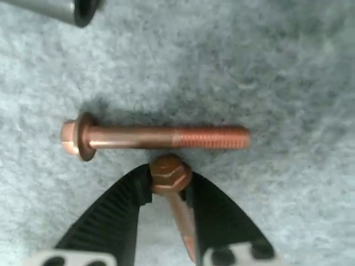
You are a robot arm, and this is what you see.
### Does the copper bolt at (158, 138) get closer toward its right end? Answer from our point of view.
yes

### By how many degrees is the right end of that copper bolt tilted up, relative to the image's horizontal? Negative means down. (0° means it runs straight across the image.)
0

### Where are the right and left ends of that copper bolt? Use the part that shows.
(249, 137) and (61, 138)

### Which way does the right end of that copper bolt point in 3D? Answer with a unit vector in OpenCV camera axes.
[1.00, -0.01, -0.07]

